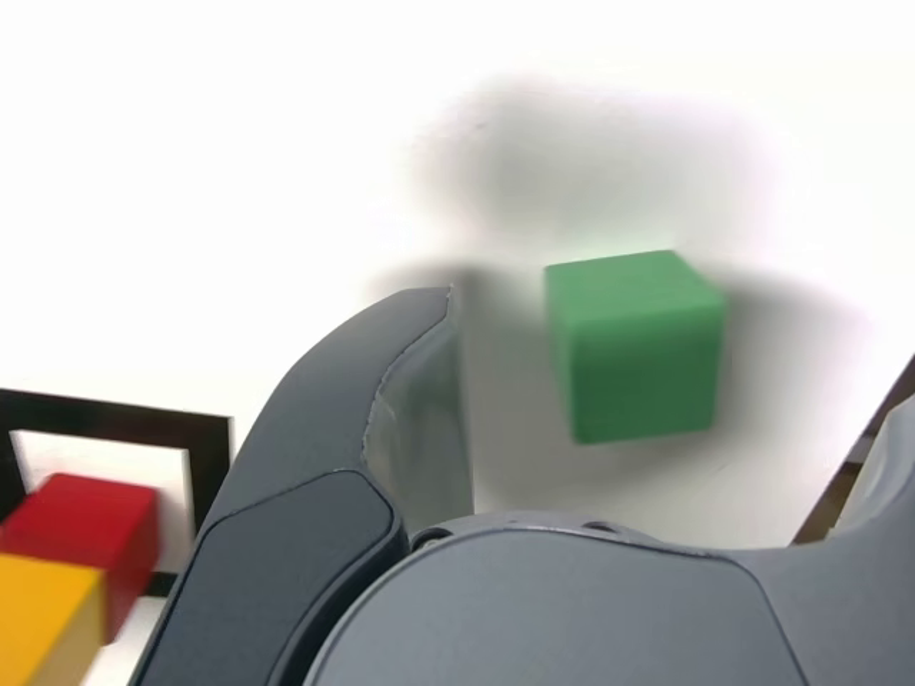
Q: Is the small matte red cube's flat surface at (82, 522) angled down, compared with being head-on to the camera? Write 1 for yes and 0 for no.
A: 0
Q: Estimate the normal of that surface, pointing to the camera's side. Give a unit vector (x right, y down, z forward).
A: (0.24, -0.87, -0.43)
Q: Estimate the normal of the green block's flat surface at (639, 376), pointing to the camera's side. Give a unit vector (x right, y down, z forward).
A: (0.03, 0.44, -0.90)
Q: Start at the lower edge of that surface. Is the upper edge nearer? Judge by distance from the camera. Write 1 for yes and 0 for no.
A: 1
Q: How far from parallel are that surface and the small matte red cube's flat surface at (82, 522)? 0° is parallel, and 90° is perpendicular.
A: 89°
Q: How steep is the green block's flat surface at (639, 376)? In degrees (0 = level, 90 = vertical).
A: 3°
